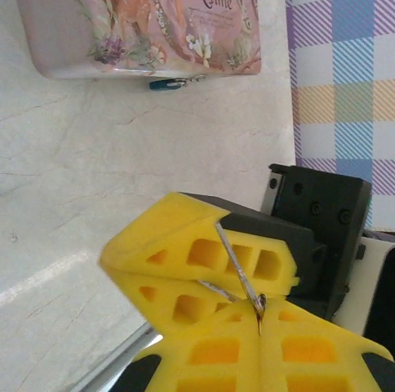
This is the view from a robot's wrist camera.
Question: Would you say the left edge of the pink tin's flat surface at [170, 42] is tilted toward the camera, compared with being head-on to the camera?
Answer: Yes.

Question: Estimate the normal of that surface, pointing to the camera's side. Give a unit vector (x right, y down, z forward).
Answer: (0.77, 0.07, -0.63)

